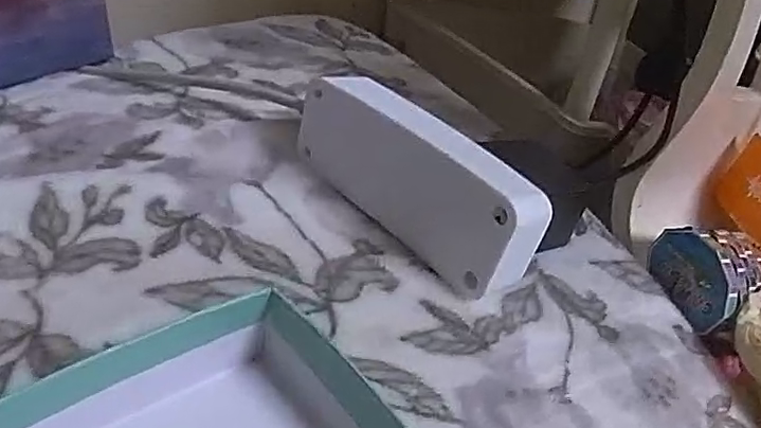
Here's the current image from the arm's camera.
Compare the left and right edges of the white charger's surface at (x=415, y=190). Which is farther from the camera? Left.
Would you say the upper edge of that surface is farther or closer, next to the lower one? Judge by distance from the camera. Closer.
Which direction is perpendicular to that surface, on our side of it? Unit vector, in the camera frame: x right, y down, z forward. (-0.67, 0.17, -0.72)
